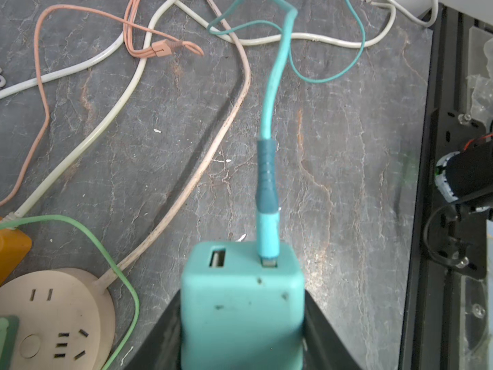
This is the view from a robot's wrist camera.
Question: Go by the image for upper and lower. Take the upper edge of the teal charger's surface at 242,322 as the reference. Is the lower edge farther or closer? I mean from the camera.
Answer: Farther

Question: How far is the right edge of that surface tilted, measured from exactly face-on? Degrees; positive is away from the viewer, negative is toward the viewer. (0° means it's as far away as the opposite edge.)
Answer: 1

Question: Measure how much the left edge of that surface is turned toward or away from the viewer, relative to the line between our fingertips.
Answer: 0°

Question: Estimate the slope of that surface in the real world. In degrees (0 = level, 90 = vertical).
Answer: 28°

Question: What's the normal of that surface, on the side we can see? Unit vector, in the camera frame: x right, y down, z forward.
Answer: [0.03, 0.21, -0.98]

